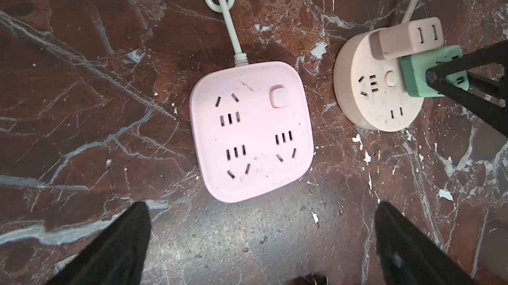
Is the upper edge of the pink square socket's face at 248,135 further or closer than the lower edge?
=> closer
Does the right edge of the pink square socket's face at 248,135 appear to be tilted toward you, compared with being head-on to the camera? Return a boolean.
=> false
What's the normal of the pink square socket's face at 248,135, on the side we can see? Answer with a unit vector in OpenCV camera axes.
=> (0.31, 0.16, -0.94)
